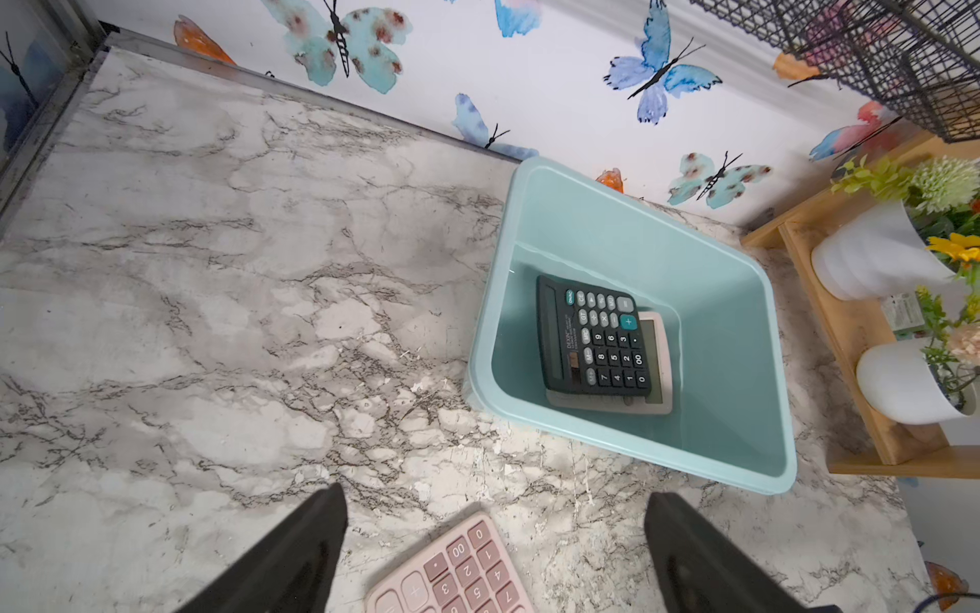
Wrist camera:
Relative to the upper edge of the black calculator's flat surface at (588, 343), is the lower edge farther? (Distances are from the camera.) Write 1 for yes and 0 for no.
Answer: 0
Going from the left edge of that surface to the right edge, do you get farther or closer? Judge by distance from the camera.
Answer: Farther
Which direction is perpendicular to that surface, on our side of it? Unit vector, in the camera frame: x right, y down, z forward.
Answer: x=0.32, y=-0.32, z=-0.89
